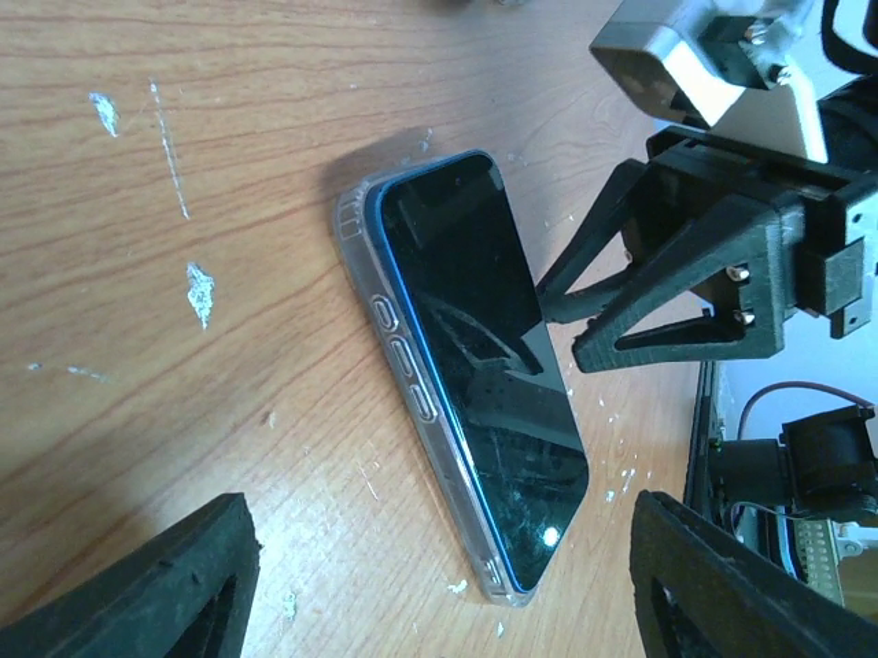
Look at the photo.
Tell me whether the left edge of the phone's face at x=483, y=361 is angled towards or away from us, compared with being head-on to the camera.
Towards us
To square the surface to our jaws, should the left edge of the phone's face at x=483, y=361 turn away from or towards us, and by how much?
Turn it 54 degrees away from us
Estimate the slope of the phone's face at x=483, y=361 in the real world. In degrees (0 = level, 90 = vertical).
3 degrees
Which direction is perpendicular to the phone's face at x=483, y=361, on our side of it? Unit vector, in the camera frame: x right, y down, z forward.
(0.80, -0.13, -0.58)
